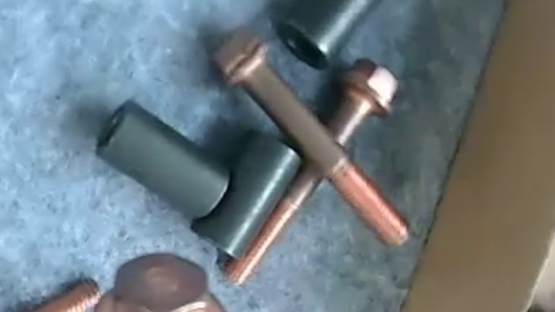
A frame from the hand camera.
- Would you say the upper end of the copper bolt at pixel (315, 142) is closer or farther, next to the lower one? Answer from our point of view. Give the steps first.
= Ends: upper (227, 40); lower (403, 242)
Axis, lower to upper (right, down, forward): (-0.66, -0.73, -0.14)
Result: closer
